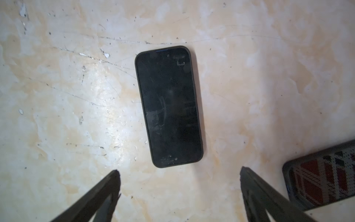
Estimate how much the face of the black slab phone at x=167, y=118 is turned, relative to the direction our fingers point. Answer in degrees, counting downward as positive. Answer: -22
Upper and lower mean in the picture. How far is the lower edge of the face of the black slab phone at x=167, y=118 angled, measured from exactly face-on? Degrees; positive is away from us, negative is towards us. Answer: 9
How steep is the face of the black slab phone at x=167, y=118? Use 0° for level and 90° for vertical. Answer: 4°
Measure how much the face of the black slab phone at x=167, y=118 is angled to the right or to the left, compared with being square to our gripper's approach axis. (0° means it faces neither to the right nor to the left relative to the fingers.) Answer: 5° right
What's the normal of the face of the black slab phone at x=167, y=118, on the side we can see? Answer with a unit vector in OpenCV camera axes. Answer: (0.07, 0.09, -0.99)
